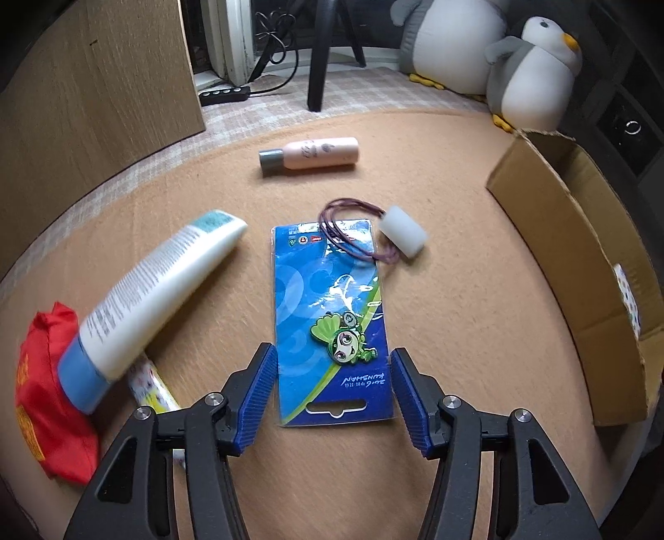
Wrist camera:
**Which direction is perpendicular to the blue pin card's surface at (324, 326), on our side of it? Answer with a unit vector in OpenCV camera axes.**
[0.00, -0.37, -0.93]

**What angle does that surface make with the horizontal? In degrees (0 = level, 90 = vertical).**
5°

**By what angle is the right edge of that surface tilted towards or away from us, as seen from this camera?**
2° towards

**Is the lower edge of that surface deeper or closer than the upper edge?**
closer

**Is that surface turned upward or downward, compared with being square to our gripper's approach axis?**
up

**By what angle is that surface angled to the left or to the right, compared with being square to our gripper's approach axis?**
1° left

